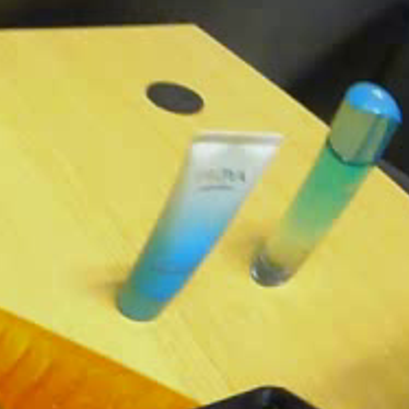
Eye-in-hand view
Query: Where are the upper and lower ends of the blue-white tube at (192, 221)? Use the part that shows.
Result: (245, 120) and (129, 316)
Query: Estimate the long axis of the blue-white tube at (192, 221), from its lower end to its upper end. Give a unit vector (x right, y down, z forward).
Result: (0.38, -0.75, -0.55)
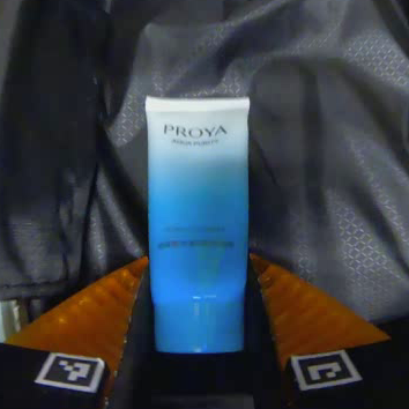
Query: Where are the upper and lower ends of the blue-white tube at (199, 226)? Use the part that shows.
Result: (202, 98) and (195, 353)
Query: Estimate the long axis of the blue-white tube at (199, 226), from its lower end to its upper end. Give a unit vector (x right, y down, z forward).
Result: (0.02, -0.99, 0.16)
